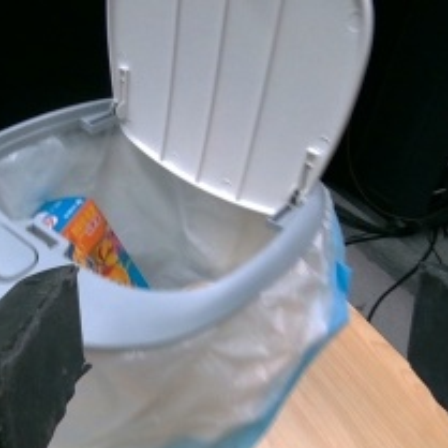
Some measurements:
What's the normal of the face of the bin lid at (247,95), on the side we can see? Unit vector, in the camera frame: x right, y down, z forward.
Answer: [-0.60, 0.39, -0.70]
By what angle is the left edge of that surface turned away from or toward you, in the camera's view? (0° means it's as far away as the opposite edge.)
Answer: 35° away.
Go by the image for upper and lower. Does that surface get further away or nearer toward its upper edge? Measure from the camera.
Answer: Nearer.
